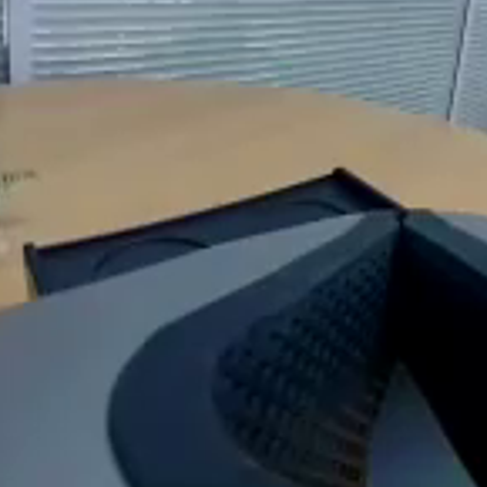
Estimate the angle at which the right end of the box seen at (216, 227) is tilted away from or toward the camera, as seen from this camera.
Away by 24°.
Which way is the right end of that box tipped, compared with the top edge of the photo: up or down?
Up.
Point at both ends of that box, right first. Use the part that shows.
(387, 175) and (27, 271)
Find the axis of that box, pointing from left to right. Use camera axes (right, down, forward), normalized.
[0.88, -0.27, 0.40]
